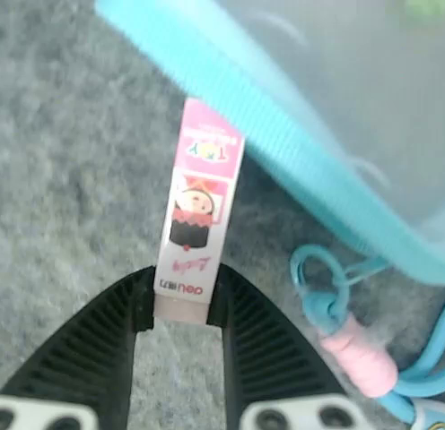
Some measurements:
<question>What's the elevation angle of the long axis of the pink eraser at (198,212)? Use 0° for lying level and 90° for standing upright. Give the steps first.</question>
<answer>Ends: upper (219,103); lower (177,320)
Axis, lower to upper (right, down, forward): (0.20, -0.94, -0.29)
Up: (0.00, 0.27, -0.96)
Result: 2 deg</answer>
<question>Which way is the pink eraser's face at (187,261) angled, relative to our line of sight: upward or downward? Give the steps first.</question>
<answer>Normal (right, down, forward): (-0.07, 0.36, -0.93)
Result: Downward</answer>
